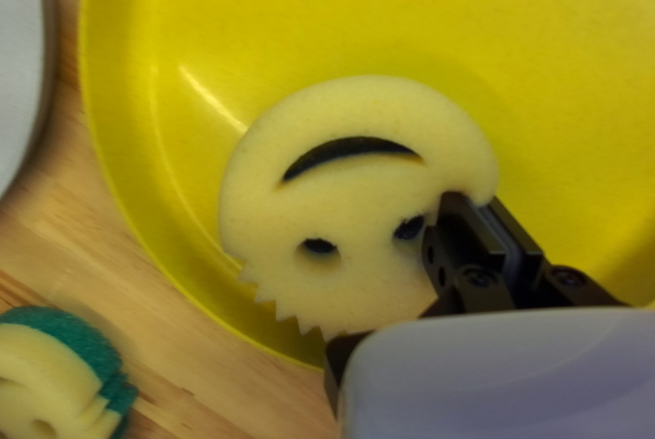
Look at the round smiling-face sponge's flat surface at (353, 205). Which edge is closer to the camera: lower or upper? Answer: Upper.
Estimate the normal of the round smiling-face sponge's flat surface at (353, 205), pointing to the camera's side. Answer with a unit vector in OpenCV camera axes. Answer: x=-0.03, y=0.44, z=-0.90
